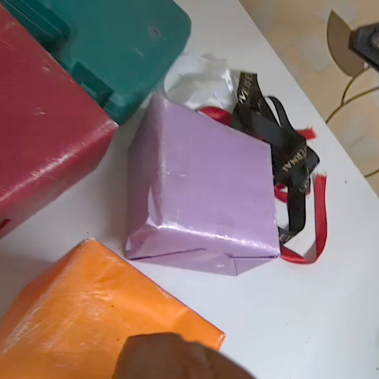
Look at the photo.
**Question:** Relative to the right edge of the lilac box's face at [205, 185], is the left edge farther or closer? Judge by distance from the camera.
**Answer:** Closer.

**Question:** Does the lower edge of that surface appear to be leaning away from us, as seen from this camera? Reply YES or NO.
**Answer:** NO

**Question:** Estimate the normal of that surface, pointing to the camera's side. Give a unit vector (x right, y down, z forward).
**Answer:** (0.47, -0.45, -0.75)

